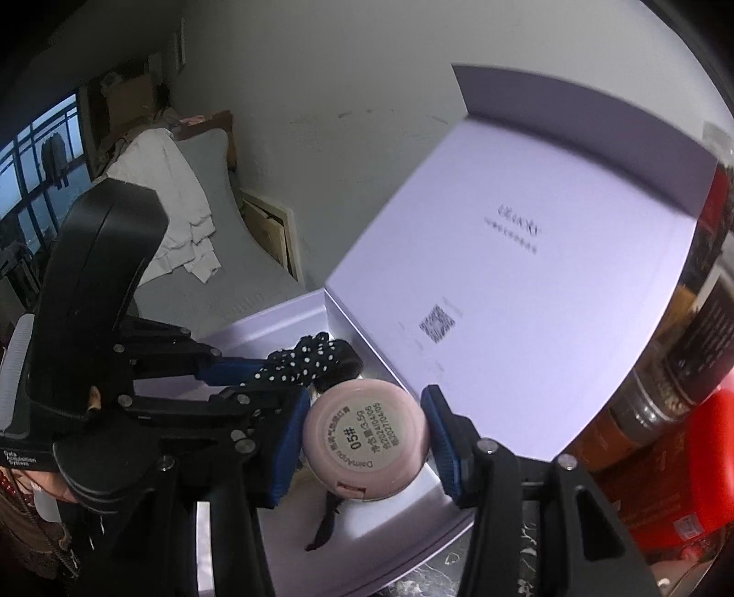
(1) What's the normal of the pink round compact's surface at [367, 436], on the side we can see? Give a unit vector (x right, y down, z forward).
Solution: (-0.03, -0.68, -0.73)
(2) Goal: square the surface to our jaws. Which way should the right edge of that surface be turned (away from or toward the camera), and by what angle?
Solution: turn it 2 degrees away from the camera
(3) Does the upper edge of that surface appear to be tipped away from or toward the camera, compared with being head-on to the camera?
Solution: away
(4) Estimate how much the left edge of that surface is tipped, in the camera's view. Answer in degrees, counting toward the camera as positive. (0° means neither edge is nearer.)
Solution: -1
